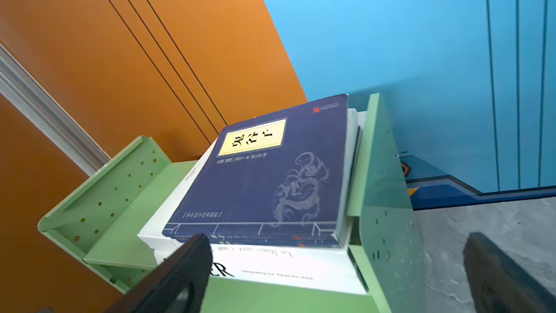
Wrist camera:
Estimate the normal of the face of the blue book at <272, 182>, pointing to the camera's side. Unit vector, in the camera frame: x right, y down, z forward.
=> (-0.52, -0.56, -0.65)
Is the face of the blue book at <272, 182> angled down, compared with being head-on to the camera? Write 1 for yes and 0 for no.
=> 0
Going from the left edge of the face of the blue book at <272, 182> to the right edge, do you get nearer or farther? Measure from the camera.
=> nearer
